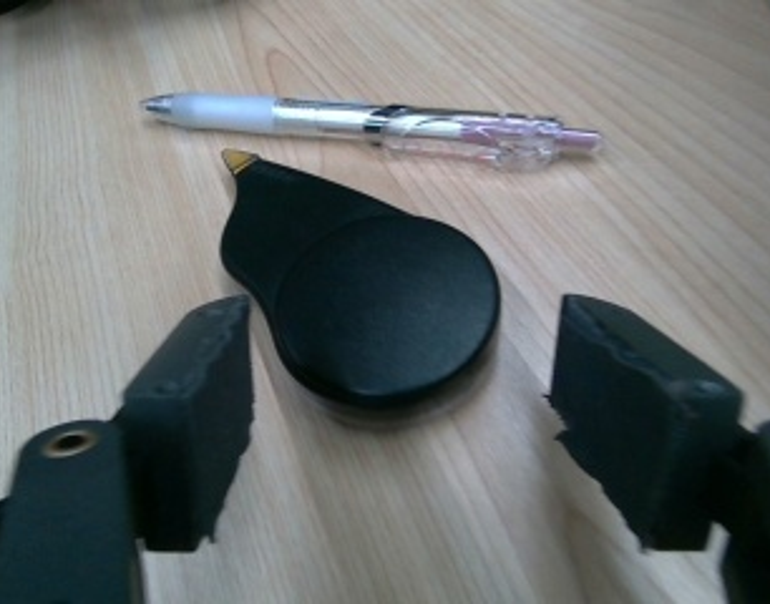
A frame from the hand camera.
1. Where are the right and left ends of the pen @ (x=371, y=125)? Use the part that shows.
(x=599, y=149) and (x=142, y=102)
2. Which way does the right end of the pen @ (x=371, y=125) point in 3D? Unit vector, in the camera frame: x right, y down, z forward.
x=0.95, y=0.19, z=-0.26
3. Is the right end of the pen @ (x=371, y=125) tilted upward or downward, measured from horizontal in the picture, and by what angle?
Down by 6 degrees.
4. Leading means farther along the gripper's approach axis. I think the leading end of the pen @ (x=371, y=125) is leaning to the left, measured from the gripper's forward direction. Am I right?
Yes.
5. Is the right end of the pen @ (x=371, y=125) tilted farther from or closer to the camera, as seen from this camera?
Closer.
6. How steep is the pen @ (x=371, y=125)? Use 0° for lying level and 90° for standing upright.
0 degrees.
